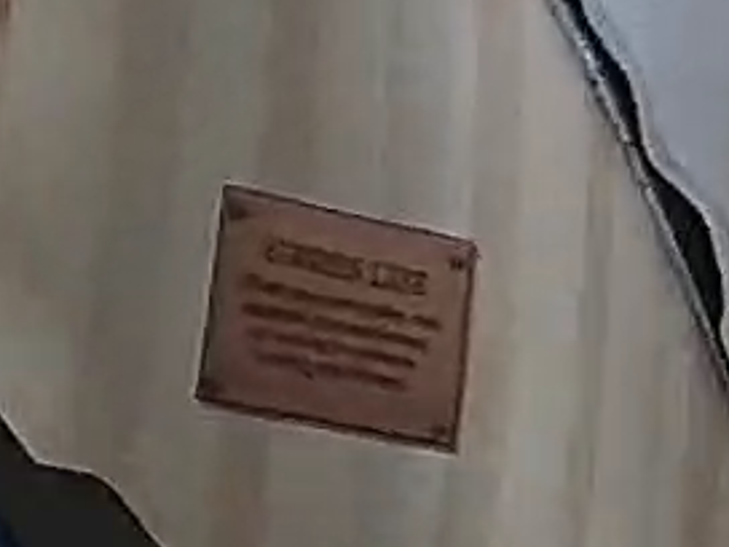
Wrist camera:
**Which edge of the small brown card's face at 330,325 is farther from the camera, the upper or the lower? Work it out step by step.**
Normal (right, down, forward): (0.53, -0.20, -0.82)
Result: upper

